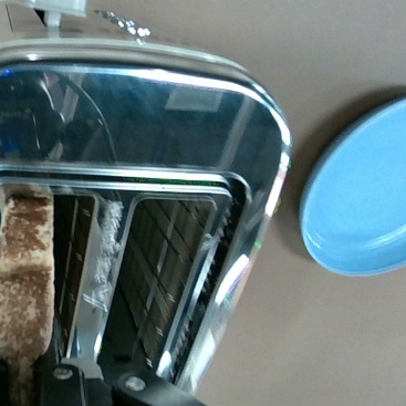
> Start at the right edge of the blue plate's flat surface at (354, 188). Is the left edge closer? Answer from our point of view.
Yep.
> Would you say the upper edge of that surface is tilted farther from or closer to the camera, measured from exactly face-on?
Closer.
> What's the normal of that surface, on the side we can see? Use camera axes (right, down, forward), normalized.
x=0.42, y=0.51, z=-0.75
